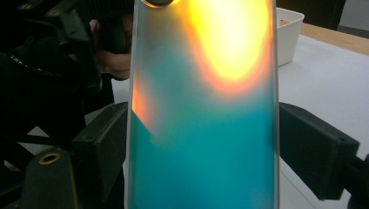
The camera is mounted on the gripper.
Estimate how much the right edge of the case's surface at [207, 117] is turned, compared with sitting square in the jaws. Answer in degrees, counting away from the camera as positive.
-2
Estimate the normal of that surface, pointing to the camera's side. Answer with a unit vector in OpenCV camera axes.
x=-0.03, y=-0.07, z=-1.00
